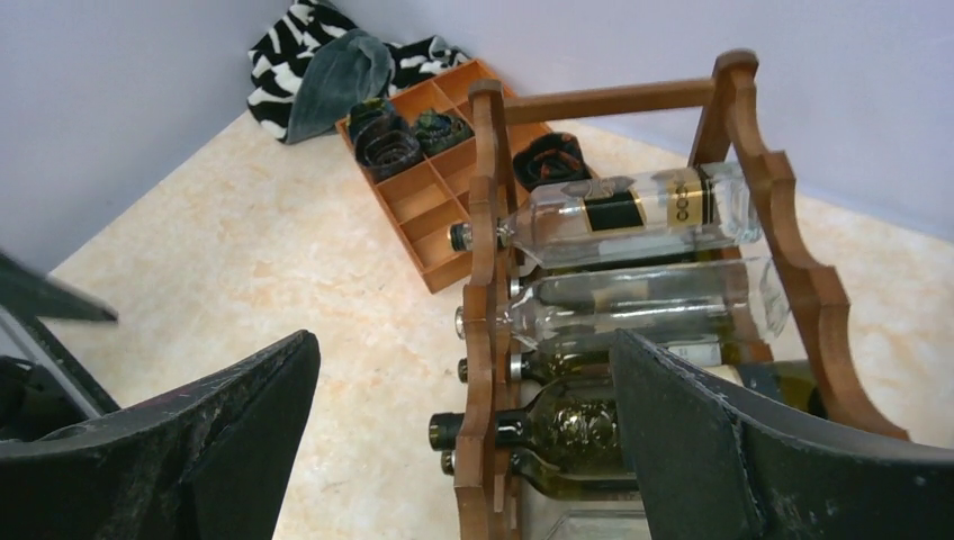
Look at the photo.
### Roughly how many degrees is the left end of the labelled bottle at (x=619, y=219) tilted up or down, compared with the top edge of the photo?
6 degrees down

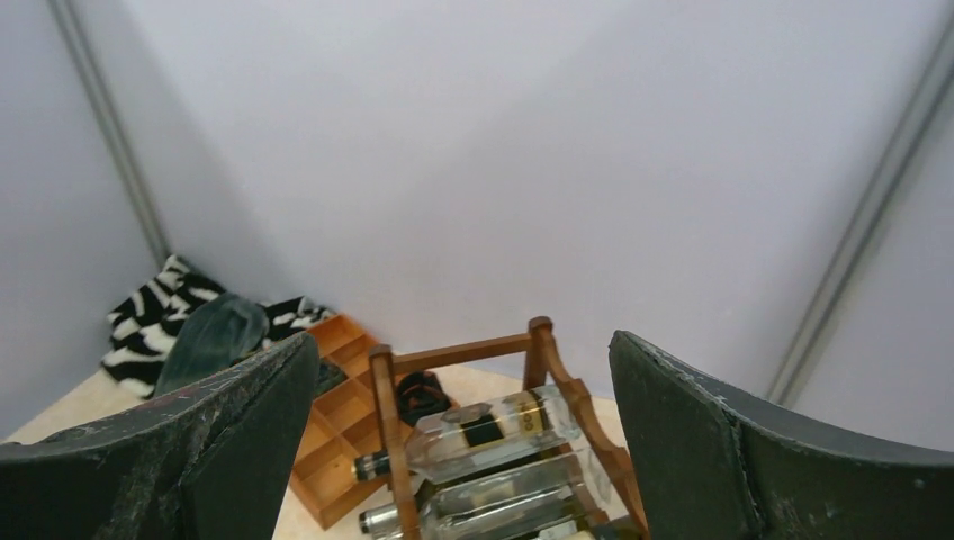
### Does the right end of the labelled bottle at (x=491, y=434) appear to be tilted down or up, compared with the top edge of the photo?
up

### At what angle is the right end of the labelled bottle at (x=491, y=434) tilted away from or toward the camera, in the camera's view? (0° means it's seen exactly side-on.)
4 degrees away from the camera

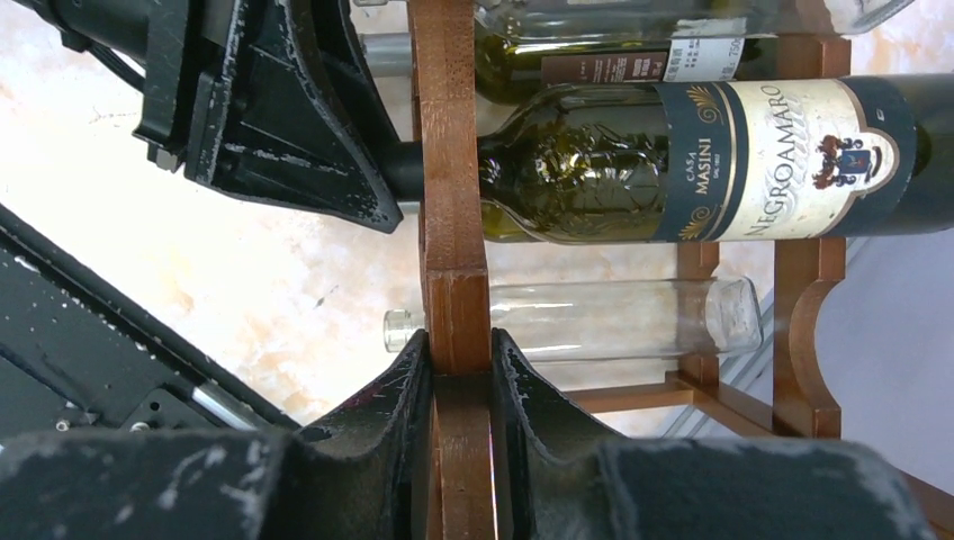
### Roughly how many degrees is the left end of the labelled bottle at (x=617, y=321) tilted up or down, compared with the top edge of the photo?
1 degree down

